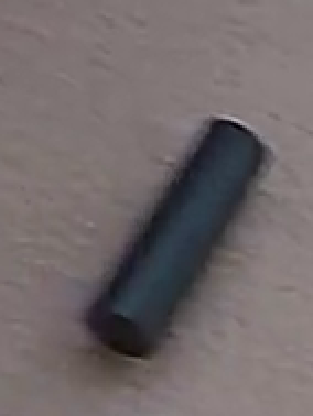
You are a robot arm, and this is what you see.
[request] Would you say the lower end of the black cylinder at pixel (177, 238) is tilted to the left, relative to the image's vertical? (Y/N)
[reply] Y
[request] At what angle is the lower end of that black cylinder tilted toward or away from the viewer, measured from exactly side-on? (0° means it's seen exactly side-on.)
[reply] toward the viewer by 27 deg
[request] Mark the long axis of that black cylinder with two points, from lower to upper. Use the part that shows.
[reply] (109, 349) and (243, 126)
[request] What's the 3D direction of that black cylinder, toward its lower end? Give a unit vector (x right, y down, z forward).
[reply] x=-0.47, y=0.76, z=-0.45
